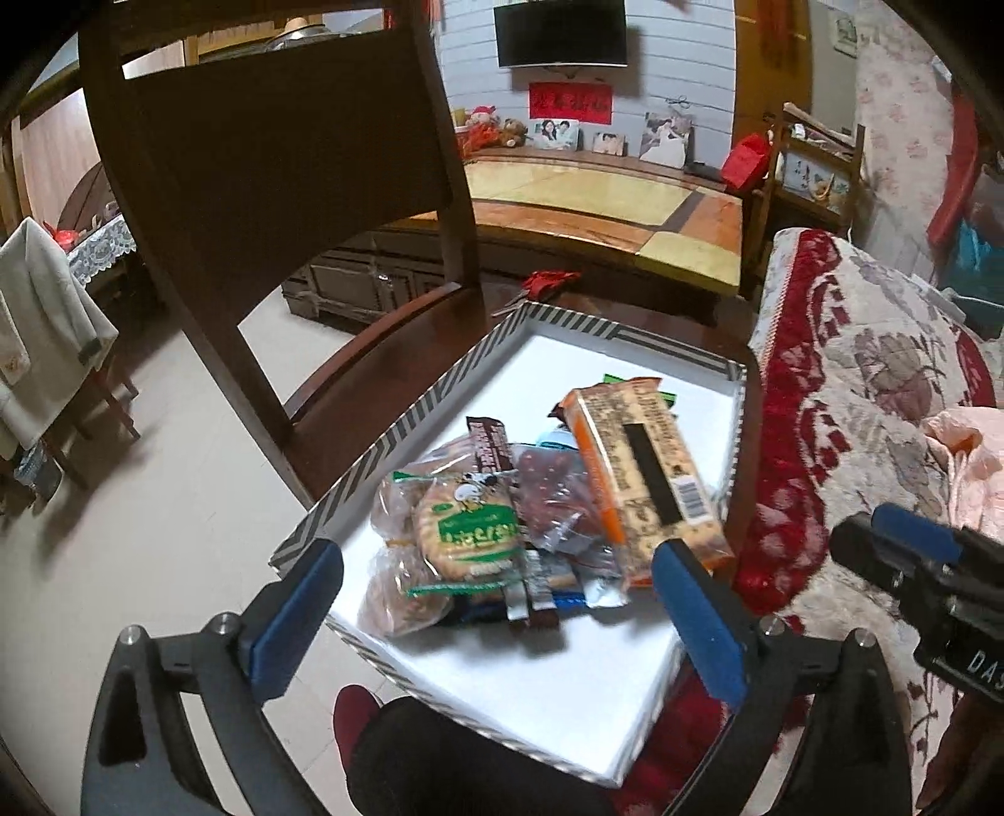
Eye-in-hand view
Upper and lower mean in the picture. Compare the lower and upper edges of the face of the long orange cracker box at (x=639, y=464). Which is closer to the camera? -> The lower edge.
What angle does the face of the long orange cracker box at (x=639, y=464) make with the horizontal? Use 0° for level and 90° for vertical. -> 11 degrees.
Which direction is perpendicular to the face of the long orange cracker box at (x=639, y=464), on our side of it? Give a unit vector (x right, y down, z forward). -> (-0.04, -0.58, -0.82)
